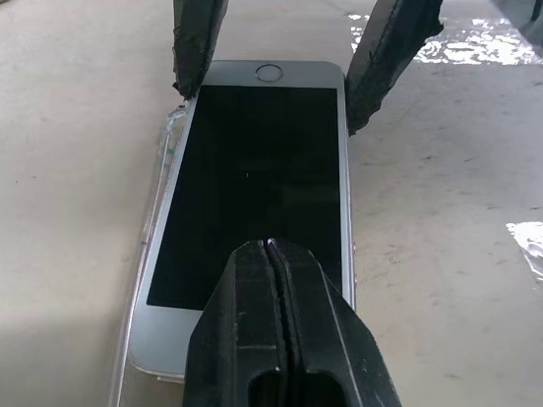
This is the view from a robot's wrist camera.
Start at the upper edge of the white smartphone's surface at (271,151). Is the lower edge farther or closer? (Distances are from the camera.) closer
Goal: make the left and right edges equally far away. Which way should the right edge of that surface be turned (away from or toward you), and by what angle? turn it toward me by 4°
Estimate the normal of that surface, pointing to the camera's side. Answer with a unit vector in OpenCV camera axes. (0.06, -0.53, -0.84)
